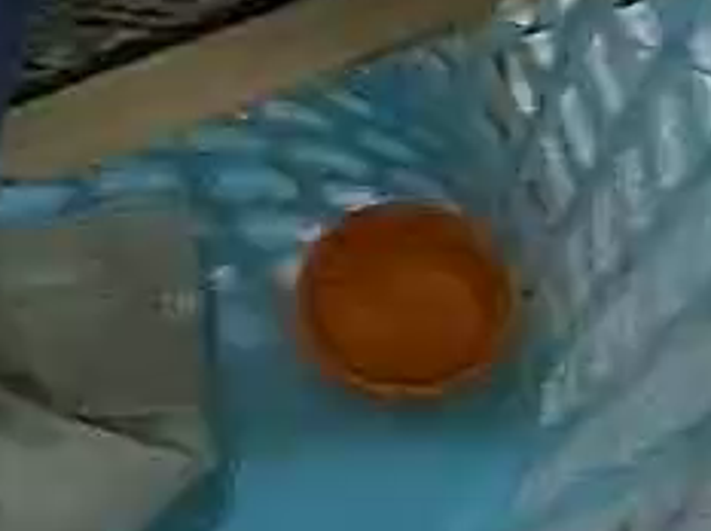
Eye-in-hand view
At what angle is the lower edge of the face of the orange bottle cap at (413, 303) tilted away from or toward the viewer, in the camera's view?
2° toward the viewer.
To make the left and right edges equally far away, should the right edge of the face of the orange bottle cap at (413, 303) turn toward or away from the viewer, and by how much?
Turn it 9° toward the viewer.
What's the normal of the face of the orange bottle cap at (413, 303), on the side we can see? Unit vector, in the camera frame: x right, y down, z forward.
(0.13, -0.05, -0.99)
